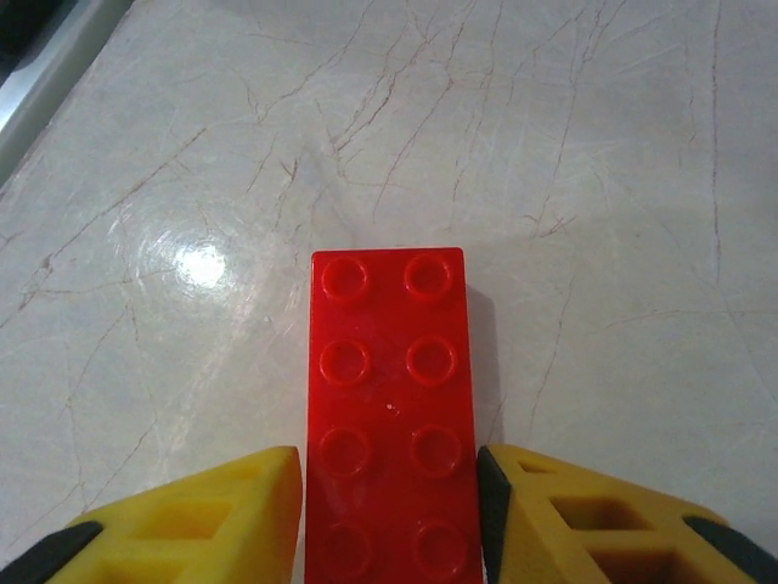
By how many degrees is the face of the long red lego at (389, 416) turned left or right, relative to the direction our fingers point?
left by 2 degrees

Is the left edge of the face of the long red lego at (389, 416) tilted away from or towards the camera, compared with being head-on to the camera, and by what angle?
away by 2 degrees

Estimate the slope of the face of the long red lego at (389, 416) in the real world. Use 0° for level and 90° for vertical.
2 degrees

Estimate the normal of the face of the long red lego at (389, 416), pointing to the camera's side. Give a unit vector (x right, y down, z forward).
[-0.03, -0.22, -0.97]

